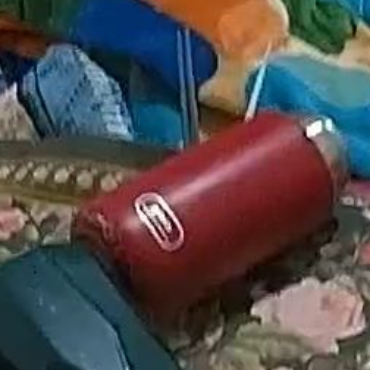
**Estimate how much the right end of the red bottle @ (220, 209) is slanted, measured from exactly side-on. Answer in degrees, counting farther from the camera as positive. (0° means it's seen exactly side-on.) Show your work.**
Ends: right (342, 139); left (98, 281)
Axis, left to right (right, down, forward): [0.77, -0.42, 0.48]
Result: 31

